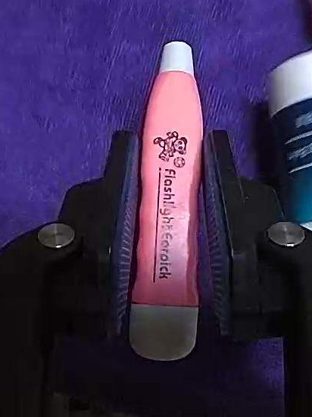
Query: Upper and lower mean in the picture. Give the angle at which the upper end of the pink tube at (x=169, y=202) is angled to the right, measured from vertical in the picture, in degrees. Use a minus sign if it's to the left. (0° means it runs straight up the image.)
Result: 3
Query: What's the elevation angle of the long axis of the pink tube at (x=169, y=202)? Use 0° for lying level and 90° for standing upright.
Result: 2°
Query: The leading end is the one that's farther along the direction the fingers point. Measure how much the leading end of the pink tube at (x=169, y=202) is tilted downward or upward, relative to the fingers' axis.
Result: 41° up
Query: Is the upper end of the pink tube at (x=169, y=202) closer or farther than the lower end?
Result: farther
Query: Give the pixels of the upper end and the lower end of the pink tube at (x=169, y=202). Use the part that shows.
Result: (x=177, y=41) and (x=160, y=360)
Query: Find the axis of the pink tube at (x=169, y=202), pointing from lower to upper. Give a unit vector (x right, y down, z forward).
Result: [0.06, -0.98, 0.21]
